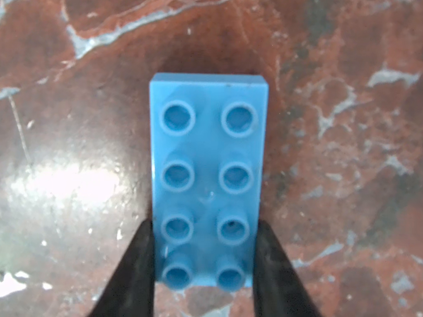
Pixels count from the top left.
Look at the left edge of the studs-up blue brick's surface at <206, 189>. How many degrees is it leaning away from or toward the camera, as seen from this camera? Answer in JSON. {"direction": "away", "degrees": 2}
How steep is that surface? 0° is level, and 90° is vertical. 3°.
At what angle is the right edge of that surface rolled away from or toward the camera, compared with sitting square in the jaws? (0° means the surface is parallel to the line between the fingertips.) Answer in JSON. {"direction": "toward", "degrees": 4}
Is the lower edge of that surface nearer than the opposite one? No.
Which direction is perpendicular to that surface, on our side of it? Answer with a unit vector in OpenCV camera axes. x=-0.02, y=0.47, z=-0.88
